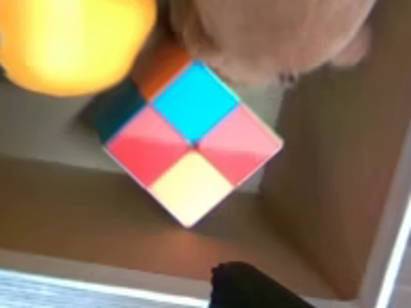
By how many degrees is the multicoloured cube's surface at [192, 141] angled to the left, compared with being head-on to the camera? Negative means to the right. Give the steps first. Normal (right, down, forward): x=0.24, y=0.37, z=-0.90
Result: -14
